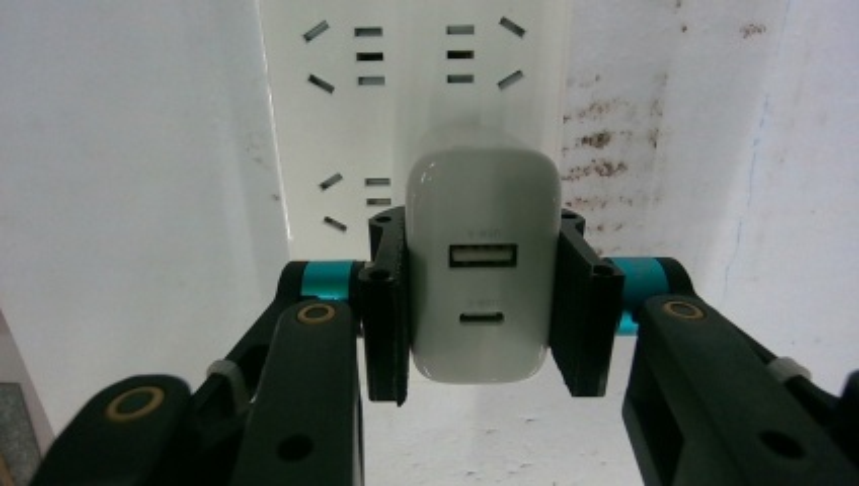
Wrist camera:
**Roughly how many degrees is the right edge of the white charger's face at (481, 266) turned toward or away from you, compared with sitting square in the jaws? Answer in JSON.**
{"direction": "away", "degrees": 1}

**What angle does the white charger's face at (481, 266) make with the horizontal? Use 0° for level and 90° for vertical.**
5 deg

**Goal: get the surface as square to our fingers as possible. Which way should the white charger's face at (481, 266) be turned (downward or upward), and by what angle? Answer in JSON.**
{"turn": "down", "degrees": 3}

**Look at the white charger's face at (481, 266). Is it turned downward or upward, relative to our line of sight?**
Down

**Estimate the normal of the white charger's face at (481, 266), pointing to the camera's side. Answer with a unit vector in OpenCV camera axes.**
(0.02, 0.26, -0.96)

